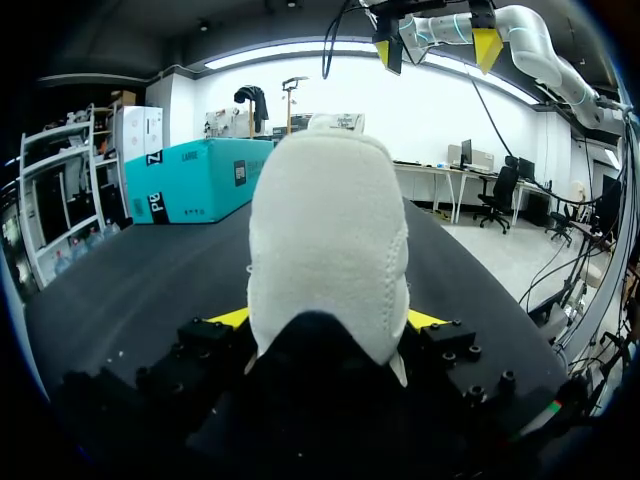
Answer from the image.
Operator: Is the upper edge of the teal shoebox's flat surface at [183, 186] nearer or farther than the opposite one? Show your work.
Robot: Normal (right, down, forward): [-0.06, 0.42, -0.90]
Result: Nearer.
